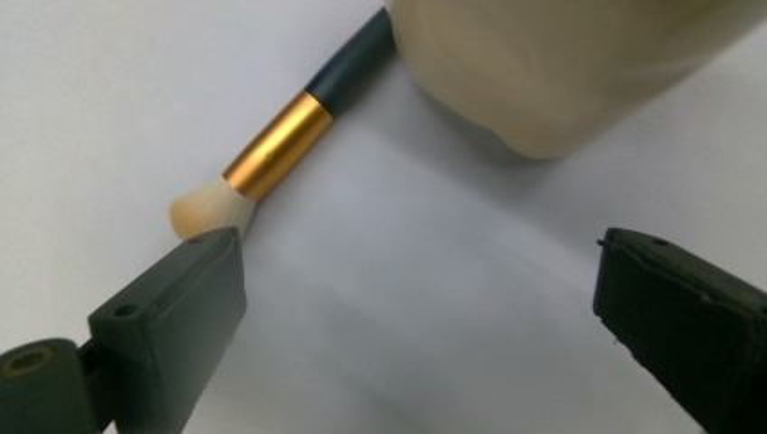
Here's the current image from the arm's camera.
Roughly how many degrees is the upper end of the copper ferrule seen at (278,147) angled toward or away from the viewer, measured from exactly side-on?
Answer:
away from the viewer by 1°
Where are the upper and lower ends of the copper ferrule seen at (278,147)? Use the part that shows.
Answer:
(318,102) and (238,192)
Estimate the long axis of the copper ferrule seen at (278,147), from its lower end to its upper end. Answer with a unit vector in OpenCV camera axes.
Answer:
[0.65, -0.76, 0.06]
